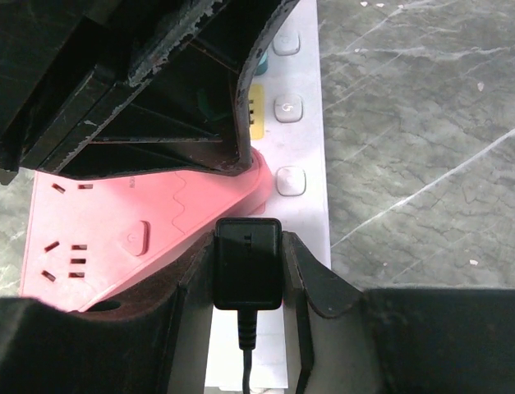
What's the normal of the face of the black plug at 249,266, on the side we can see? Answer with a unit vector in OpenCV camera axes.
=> [0.00, -0.22, -0.97]
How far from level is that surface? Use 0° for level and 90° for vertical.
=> 9 degrees
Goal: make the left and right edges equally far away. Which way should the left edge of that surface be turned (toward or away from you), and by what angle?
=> turn it toward me by 1 degree
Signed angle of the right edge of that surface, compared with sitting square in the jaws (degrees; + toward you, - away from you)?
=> -1
